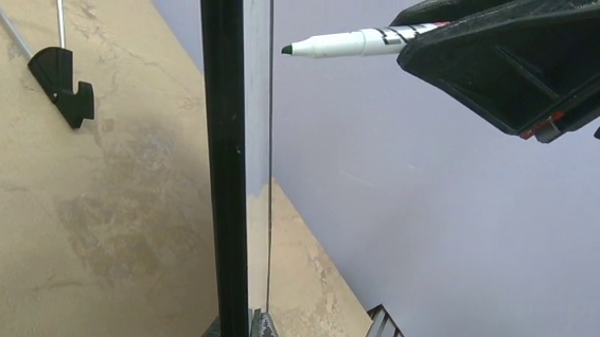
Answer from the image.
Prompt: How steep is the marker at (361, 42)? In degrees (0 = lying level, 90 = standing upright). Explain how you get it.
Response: Ends: right (447, 30); left (282, 53)
Axis, left to right (right, down, forward): (0.93, -0.18, 0.33)
Up: (0.74, -0.59, -0.32)
Result: 43 deg

